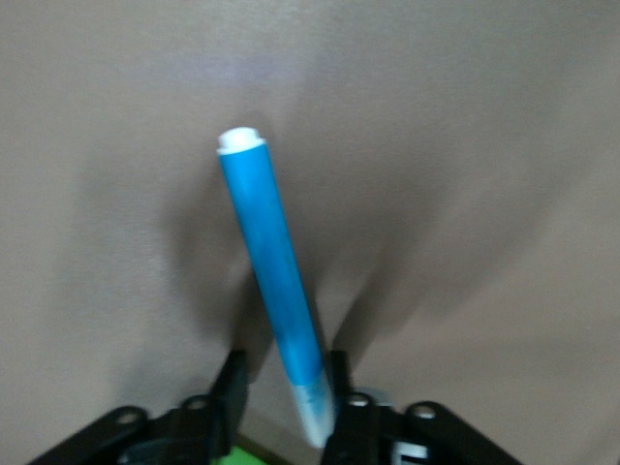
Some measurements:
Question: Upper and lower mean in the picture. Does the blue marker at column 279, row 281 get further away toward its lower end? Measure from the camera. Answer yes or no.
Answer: yes

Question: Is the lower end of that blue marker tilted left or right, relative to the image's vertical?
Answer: right

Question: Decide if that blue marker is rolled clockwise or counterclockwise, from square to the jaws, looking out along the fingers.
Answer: counterclockwise

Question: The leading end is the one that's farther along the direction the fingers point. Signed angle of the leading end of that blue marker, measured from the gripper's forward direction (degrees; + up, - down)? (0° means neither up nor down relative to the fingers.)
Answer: -75

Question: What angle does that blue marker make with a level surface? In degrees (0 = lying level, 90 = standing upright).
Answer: 1 degree

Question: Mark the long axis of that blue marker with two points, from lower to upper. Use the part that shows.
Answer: column 327, row 445 and column 235, row 128

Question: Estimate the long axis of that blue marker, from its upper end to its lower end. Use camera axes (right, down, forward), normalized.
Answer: [0.22, 0.91, 0.36]

